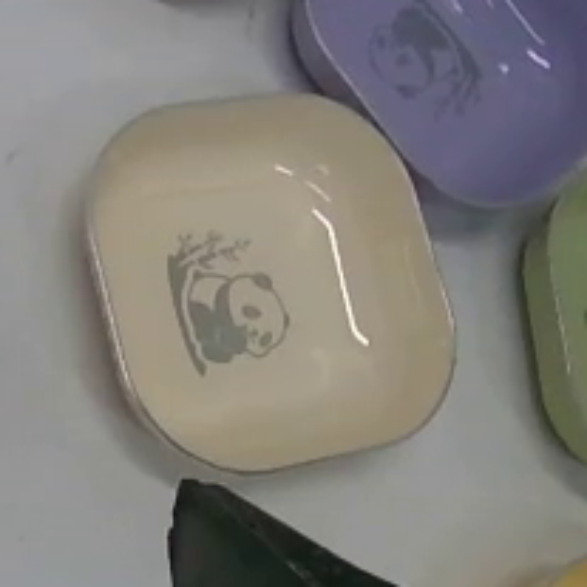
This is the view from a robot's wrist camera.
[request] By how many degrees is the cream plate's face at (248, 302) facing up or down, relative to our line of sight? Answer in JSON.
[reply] {"direction": "up", "degrees": 17}
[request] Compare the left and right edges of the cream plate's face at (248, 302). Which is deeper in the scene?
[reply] the right edge
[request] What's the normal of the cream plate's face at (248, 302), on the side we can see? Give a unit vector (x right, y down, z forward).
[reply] (0.53, -0.26, -0.81)
